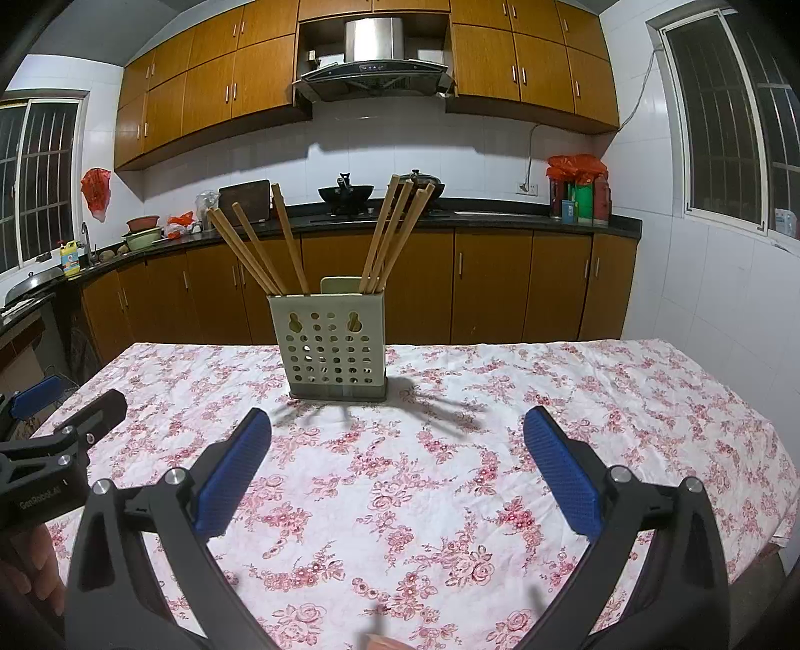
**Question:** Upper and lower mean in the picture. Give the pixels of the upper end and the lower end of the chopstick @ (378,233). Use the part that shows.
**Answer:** (396,174) and (361,292)

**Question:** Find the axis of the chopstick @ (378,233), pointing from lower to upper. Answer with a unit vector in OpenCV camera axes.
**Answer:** x=0.28, y=-0.65, z=-0.71

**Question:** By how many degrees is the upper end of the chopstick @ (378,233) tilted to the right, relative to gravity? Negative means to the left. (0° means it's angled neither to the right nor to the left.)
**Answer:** 17

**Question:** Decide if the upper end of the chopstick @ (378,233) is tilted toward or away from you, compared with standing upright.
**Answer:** Toward

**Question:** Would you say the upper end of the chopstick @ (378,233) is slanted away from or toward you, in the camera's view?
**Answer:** Toward

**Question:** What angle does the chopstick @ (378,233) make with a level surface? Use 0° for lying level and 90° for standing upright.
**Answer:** 61 deg

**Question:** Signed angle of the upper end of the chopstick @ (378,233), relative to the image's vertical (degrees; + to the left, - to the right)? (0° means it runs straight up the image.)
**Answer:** -17

